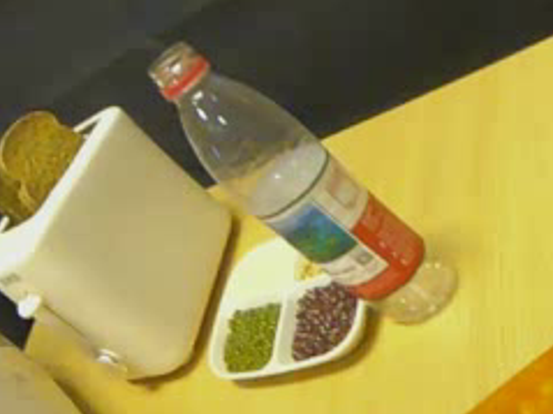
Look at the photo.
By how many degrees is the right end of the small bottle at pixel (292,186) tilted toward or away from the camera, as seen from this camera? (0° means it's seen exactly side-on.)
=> 16° away from the camera.
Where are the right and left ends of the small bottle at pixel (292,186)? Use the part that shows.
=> (440,305) and (162,53)
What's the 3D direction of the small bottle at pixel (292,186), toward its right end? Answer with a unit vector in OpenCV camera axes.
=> [0.70, 0.66, 0.26]
